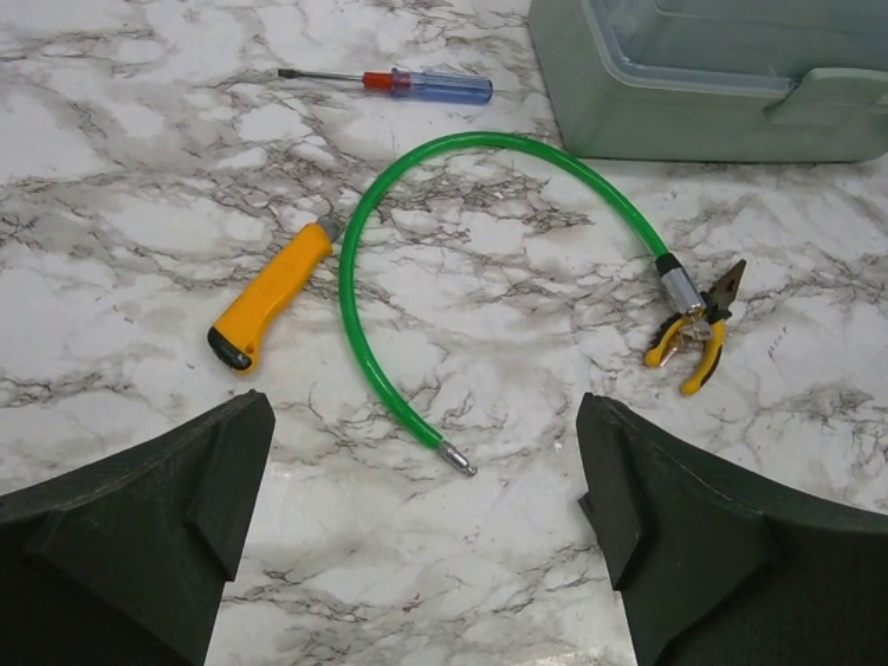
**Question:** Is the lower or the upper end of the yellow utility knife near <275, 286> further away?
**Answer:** The upper end

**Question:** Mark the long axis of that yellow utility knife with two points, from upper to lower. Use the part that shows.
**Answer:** <334, 218> and <216, 357>

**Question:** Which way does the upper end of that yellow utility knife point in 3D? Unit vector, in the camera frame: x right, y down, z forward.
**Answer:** (0.45, -0.75, 0.49)

